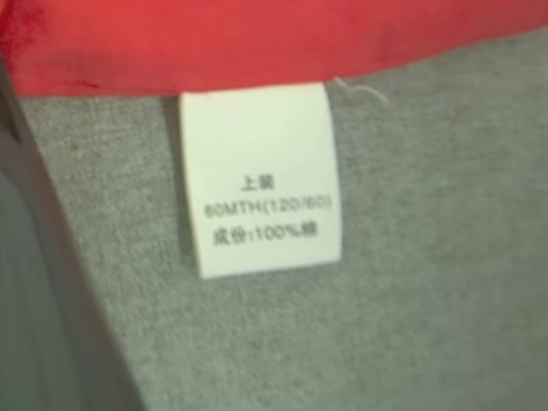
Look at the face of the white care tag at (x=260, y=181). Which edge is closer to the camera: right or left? The left edge
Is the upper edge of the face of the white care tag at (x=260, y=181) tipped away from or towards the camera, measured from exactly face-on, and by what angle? Towards the camera by 9 degrees
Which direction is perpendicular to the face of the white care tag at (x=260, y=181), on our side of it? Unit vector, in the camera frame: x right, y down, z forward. x=0.52, y=0.16, z=-0.84
